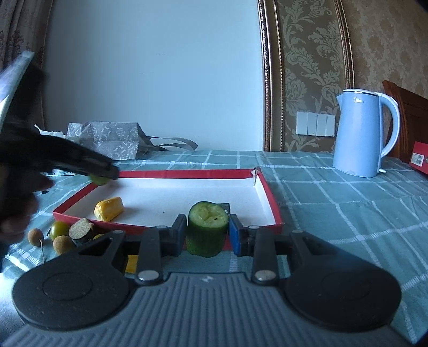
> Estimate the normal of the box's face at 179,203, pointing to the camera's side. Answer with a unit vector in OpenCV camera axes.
[-0.01, -0.93, -0.37]
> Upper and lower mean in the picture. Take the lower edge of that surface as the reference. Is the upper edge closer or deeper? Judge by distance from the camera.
deeper
